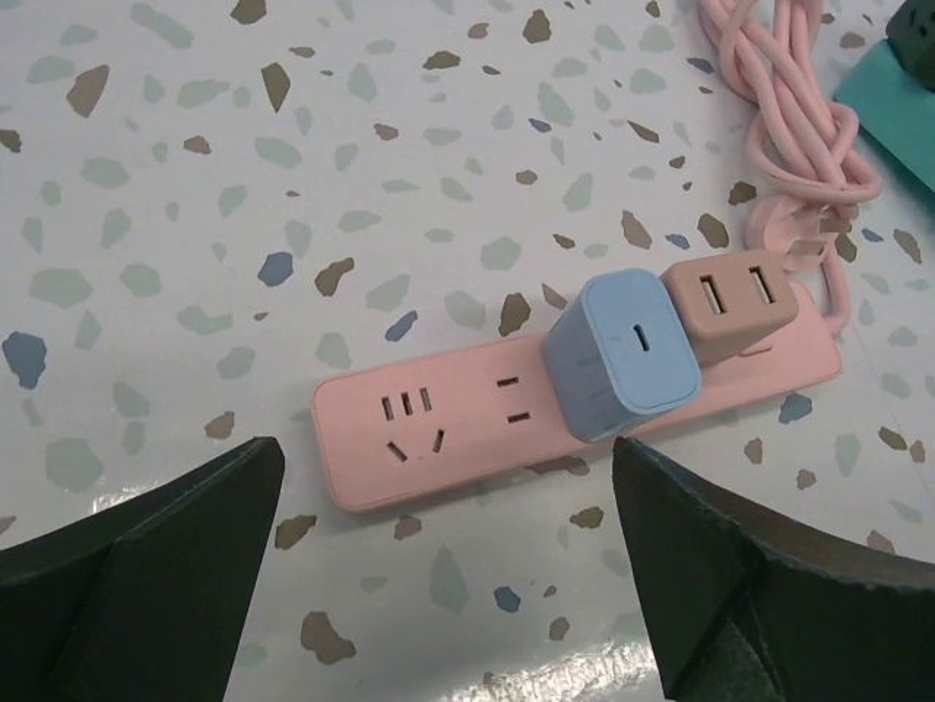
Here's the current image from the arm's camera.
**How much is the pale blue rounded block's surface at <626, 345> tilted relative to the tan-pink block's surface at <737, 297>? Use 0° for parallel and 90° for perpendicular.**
2 degrees.

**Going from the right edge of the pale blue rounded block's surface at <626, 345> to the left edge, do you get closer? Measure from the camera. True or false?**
True.

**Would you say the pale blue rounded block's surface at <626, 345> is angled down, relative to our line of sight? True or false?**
False.

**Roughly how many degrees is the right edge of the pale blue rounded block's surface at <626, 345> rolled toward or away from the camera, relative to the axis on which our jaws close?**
6 degrees away from the camera.

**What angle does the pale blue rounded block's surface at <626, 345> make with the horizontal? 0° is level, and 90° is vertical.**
4 degrees.

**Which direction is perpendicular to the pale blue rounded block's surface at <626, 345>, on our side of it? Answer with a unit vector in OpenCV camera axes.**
(0.11, -0.30, -0.95)

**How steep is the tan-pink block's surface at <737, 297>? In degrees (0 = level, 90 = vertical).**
3 degrees.

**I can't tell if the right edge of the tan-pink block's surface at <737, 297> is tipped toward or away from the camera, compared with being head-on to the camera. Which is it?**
Away from the camera.

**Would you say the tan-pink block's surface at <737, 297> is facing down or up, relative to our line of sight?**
Up.

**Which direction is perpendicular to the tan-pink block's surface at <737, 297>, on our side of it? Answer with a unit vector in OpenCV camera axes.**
(0.12, -0.33, -0.94)

